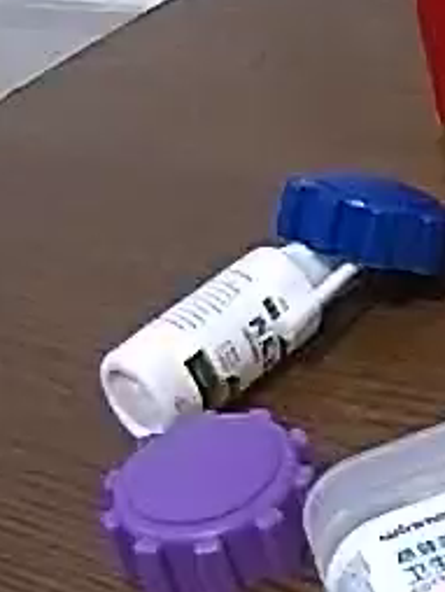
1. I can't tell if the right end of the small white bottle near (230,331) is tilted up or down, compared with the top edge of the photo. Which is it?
up
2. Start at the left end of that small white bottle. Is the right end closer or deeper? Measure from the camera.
deeper
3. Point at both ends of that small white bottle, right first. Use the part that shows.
(348,250) and (113,414)
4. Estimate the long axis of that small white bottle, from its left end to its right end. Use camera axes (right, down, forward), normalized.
(0.75, -0.48, 0.46)
